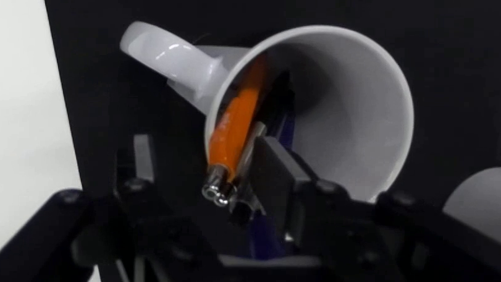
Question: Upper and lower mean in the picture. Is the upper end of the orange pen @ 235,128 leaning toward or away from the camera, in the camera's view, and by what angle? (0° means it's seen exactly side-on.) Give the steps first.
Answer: Ends: upper 262,54; lower 208,201
Axis, lower to upper (right, down, forward): [0.16, -0.55, 0.82]
Result: 58° away from the camera.

